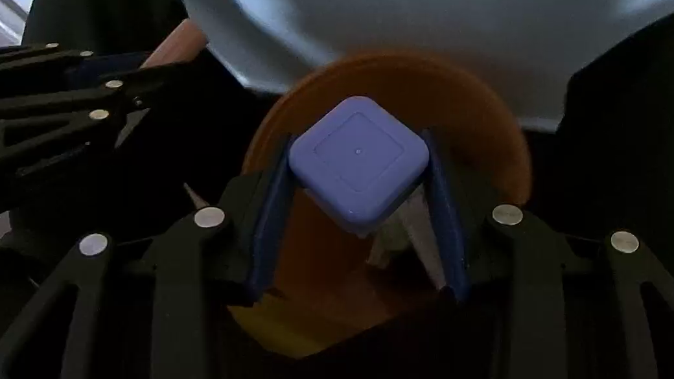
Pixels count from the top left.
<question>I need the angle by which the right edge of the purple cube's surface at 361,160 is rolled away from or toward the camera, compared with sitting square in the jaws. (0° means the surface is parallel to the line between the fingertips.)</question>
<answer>2° toward</answer>
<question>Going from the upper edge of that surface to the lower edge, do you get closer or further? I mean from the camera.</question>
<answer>closer</answer>
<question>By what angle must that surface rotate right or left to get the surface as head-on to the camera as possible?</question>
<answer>turn it 2° right</answer>
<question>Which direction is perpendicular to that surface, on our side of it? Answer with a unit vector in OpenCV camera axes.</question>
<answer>[-0.08, -0.25, -0.97]</answer>
